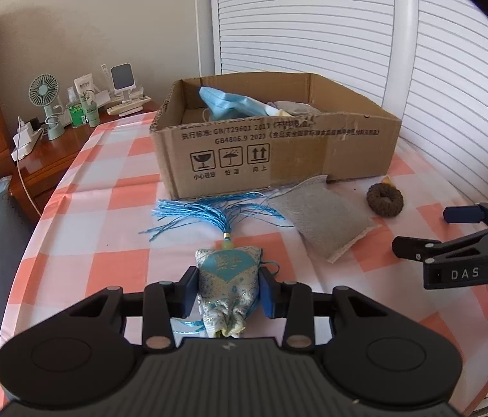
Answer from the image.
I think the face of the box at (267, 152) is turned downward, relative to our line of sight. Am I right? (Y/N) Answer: Y
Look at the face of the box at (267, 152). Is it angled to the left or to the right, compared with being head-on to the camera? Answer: to the right
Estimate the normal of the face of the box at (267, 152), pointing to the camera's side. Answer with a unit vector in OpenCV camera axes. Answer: (0.18, 0.67, -0.72)
